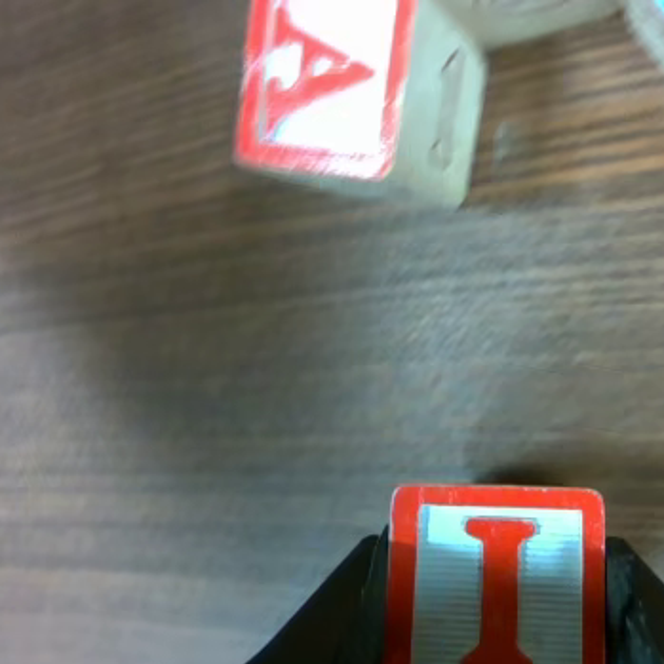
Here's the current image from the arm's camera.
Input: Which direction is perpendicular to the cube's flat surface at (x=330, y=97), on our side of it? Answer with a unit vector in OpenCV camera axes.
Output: x=-0.55, y=0.07, z=-0.83
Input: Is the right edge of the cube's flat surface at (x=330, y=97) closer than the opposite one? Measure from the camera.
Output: yes
